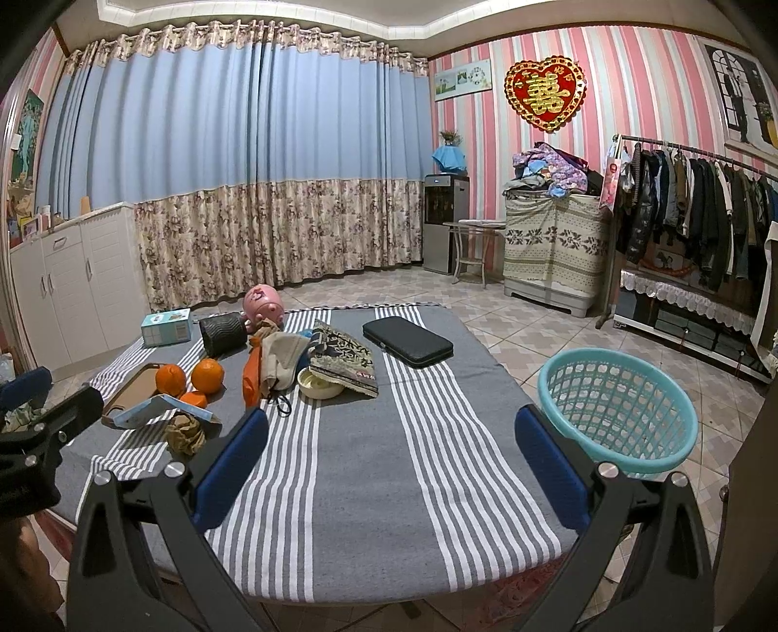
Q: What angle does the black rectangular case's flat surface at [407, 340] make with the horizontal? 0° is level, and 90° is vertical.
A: 4°
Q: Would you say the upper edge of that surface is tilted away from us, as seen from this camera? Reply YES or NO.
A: YES
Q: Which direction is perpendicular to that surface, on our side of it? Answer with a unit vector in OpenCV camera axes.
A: (-0.02, -0.92, -0.39)
